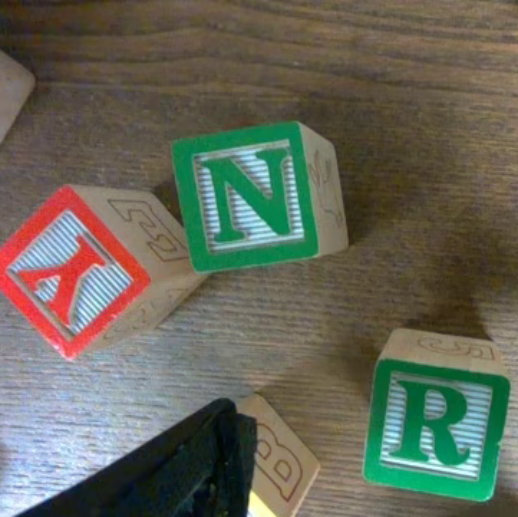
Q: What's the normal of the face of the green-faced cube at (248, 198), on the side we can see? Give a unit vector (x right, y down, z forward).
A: x=-0.37, y=0.08, z=-0.92
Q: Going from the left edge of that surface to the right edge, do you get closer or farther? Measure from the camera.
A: closer
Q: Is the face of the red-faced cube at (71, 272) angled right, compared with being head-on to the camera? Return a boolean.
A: false
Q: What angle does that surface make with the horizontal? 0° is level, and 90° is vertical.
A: 1°
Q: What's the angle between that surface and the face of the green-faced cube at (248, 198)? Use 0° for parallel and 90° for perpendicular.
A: 1°
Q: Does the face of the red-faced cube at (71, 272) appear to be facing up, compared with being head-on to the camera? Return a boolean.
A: false
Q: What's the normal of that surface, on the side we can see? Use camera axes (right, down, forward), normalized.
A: x=-0.38, y=0.09, z=-0.92
